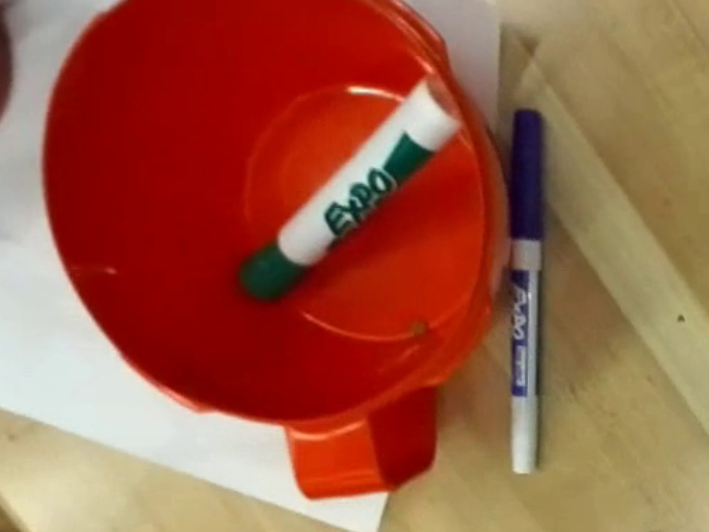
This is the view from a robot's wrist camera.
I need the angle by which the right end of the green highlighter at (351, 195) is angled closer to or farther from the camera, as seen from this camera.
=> 38 degrees closer.
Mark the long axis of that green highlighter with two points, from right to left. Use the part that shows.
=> (449, 97) and (250, 295)
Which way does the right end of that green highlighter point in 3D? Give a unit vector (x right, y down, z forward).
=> x=0.55, y=-0.55, z=-0.63
